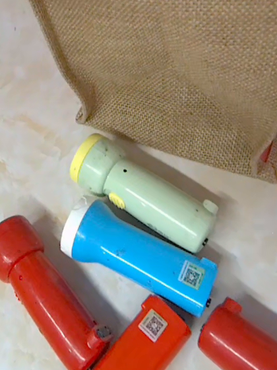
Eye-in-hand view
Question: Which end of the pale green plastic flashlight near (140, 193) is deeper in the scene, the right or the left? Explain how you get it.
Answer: Ends: right (207, 238); left (77, 150)
Axis, left to right (right, down, forward): [0.83, 0.51, -0.23]
Result: left

